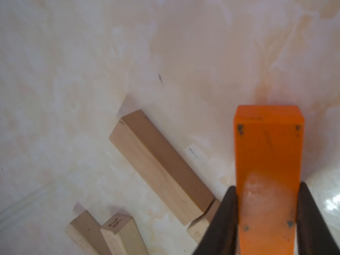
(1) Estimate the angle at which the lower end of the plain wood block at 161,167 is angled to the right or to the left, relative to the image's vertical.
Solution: right by 39 deg
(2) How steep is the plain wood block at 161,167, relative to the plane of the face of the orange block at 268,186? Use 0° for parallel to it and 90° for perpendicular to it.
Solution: 11 deg
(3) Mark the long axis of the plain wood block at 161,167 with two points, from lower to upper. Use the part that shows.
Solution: 201,216 and 121,117
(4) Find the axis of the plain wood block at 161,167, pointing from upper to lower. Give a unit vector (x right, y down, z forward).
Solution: (0.62, 0.78, -0.13)
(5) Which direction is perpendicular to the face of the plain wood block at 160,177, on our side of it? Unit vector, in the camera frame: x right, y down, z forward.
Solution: (-0.66, 0.43, -0.62)
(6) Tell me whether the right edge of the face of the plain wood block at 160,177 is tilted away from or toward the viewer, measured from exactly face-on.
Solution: toward
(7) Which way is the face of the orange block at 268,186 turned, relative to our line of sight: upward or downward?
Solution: down
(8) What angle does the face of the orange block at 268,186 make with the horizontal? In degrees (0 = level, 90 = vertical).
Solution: 18 deg
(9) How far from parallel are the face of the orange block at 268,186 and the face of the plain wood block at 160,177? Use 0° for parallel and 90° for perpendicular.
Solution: 17 deg
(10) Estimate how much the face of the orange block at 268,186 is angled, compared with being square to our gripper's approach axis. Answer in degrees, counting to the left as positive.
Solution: 0
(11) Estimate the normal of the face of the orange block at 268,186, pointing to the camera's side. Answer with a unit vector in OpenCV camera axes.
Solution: (-0.42, 0.44, -0.80)
